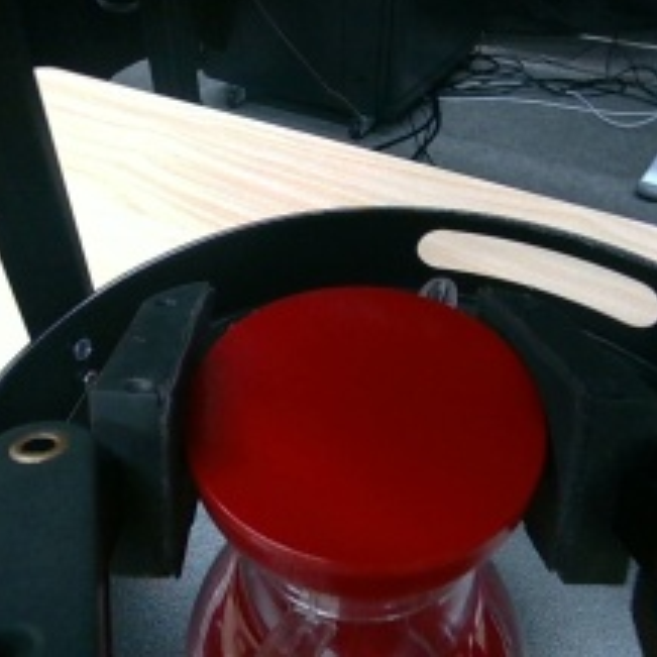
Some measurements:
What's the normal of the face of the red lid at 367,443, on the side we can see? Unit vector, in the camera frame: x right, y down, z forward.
(0.04, -0.73, -0.69)
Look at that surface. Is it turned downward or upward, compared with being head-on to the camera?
up
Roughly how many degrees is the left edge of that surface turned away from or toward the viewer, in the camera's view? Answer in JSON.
{"direction": "toward", "degrees": 6}
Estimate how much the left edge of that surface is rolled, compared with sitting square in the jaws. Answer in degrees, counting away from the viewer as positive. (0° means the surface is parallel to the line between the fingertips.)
1
